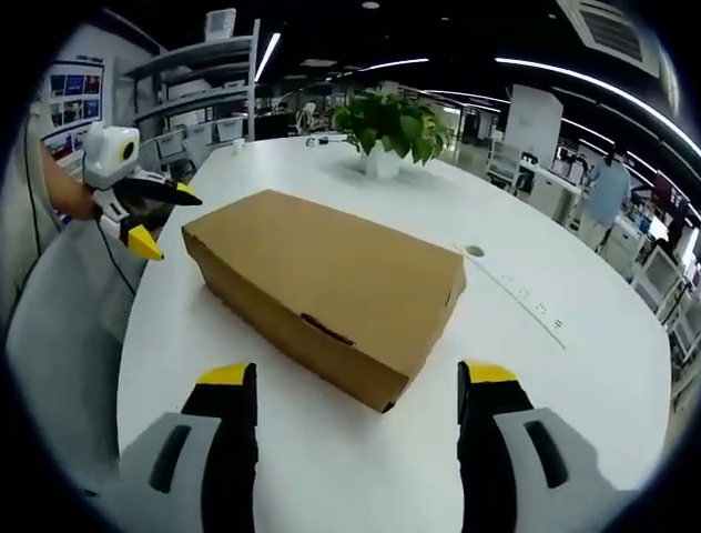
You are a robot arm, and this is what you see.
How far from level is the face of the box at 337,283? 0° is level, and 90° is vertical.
1 degree
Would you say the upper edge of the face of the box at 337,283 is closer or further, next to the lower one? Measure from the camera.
further
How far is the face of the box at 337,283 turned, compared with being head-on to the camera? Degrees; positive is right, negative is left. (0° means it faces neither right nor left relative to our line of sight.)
2
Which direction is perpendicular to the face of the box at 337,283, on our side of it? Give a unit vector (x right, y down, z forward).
[0.06, -0.79, -0.61]
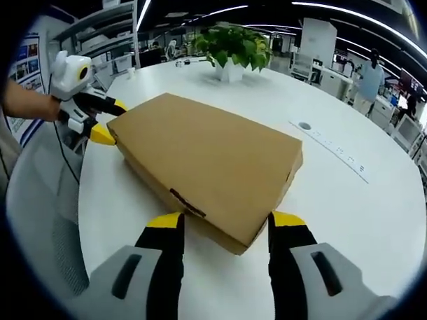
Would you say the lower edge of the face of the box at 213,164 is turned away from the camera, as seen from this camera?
no
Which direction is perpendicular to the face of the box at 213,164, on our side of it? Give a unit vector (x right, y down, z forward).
[-0.04, -0.70, -0.72]
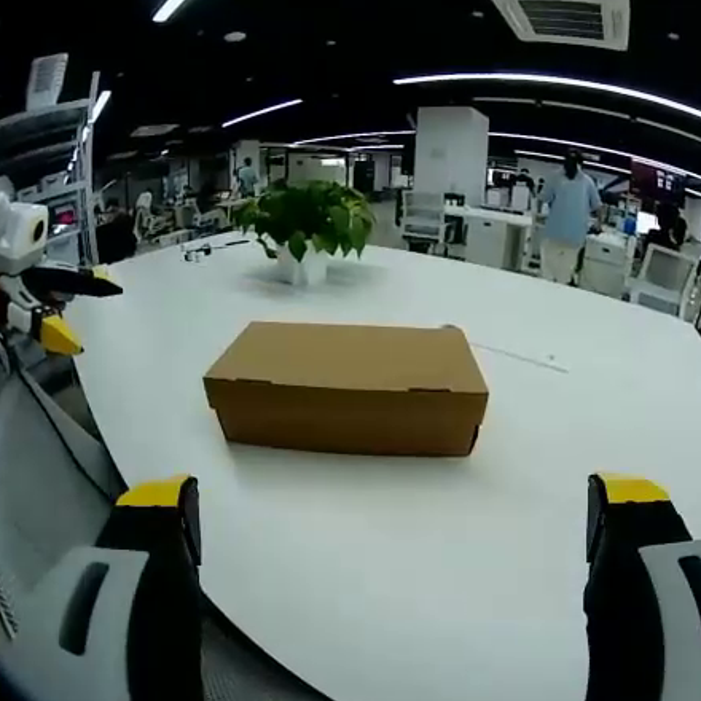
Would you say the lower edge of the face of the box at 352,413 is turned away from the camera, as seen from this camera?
yes
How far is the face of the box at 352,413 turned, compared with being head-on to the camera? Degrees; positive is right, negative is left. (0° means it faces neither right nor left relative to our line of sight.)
-8
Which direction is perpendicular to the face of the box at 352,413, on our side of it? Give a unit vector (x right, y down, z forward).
[-0.12, 0.51, -0.85]
